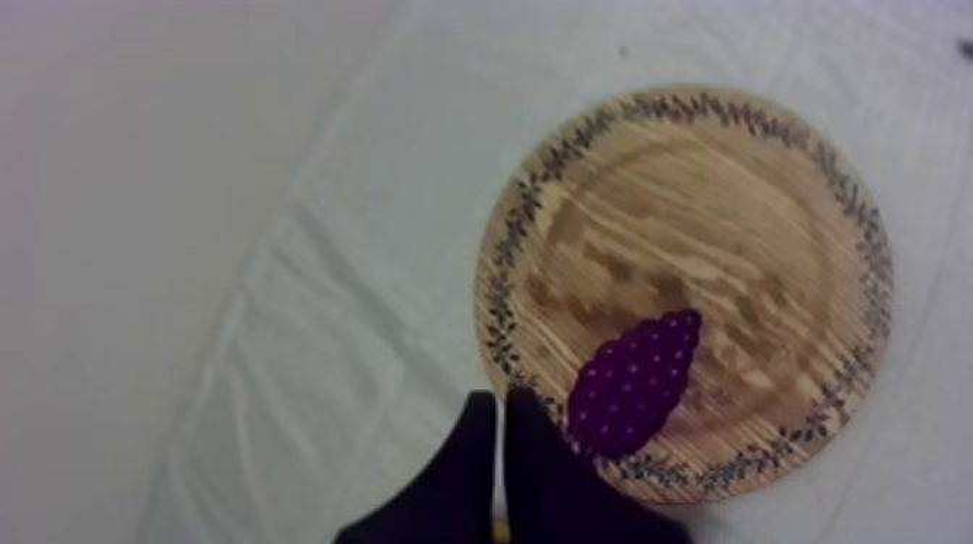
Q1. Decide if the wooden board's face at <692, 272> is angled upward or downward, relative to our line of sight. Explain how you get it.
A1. Normal (right, down, forward): (-0.39, -0.25, -0.89)
Result: Upward.

